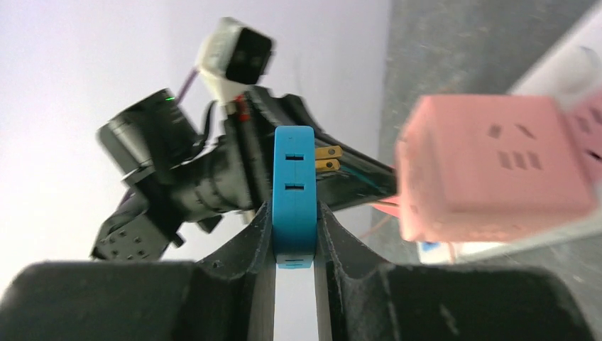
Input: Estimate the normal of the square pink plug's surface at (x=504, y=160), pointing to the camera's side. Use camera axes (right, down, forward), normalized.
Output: (0.00, -0.33, -0.94)
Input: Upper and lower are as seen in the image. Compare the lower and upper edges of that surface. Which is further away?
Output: Upper
